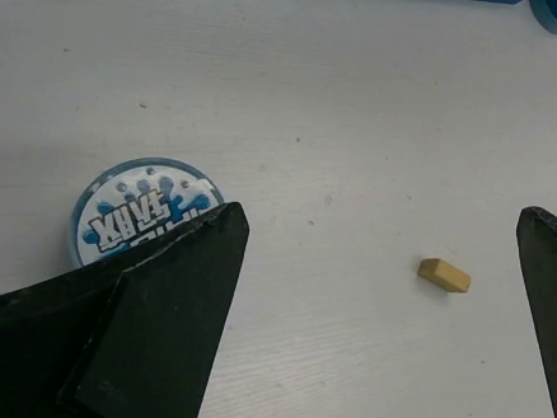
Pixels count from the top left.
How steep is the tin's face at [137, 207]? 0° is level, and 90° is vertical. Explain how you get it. Normal (right, down, forward): x=0.33, y=-0.09, z=-0.94
Up: x=0.33, y=-0.09, z=-0.94
Result: 0 degrees.
